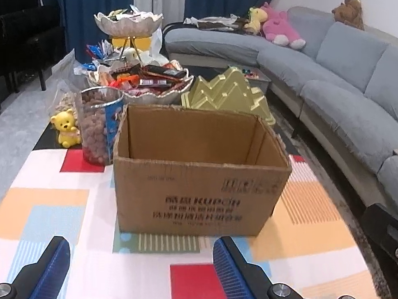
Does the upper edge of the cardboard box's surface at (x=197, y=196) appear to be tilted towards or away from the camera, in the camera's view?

Towards

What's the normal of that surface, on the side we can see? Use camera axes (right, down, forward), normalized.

x=0.09, y=0.60, z=-0.79

